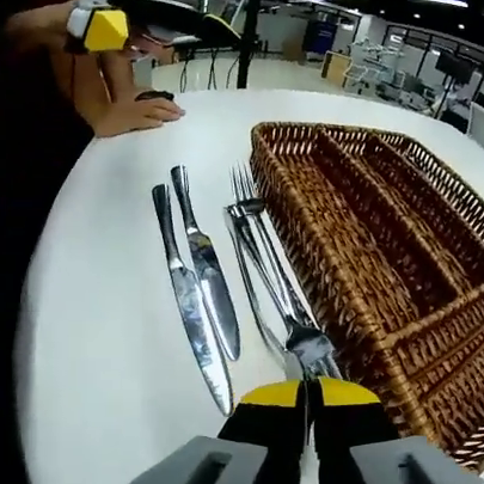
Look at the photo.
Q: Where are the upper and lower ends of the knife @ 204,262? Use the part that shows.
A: 177,166 and 242,356
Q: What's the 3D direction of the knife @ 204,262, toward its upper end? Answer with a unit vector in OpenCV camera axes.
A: x=-0.34, y=-0.69, z=0.64
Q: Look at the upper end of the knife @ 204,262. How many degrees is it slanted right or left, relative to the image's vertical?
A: 19° left
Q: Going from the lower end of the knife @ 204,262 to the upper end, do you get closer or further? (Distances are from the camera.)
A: further
